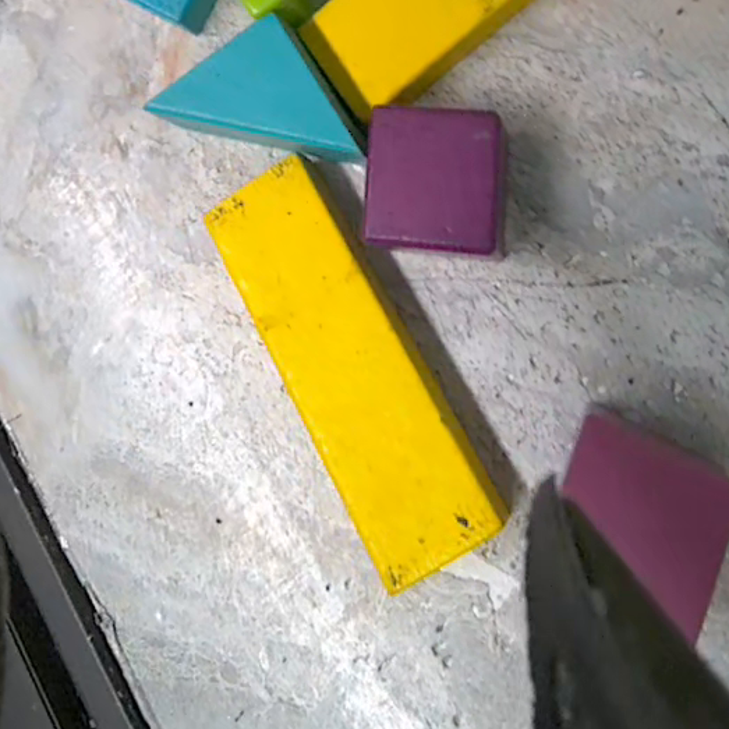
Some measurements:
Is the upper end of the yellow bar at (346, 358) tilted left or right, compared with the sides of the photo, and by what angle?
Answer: Left by 28°.
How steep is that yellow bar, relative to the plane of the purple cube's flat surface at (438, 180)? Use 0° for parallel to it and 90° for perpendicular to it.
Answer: 1°.
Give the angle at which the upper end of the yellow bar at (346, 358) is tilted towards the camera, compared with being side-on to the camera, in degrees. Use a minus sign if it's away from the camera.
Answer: -4
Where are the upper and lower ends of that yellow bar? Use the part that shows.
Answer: (251, 180) and (455, 561)
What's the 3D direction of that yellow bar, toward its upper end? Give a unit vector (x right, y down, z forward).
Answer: (-0.51, -0.86, 0.05)
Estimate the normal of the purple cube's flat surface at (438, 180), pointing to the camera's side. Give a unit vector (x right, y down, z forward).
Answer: (-0.19, 0.04, -0.98)
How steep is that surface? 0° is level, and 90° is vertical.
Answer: 1°.
